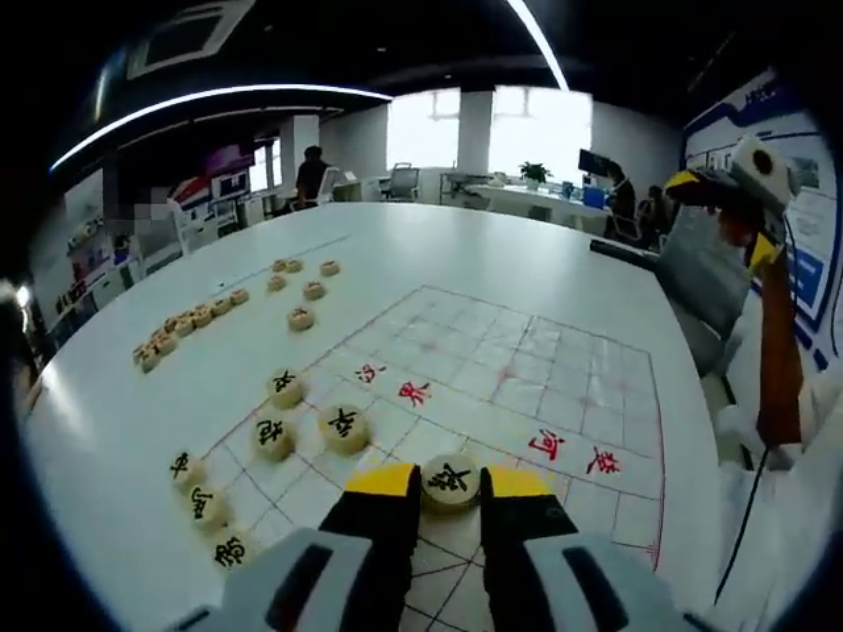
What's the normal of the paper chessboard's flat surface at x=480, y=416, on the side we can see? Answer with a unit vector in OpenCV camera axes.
(-0.01, -0.86, -0.50)
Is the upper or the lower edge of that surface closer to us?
Lower.
